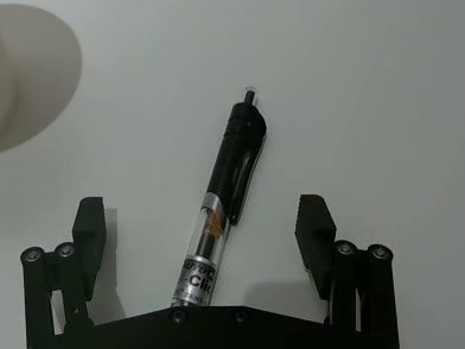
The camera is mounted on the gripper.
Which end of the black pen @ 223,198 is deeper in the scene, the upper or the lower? Upper
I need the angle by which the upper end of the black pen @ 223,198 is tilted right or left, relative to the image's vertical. 17 deg right
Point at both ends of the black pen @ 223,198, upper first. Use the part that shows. 256,91 and 188,311
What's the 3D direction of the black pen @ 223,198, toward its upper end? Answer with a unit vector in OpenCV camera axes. [0.27, -0.85, 0.45]
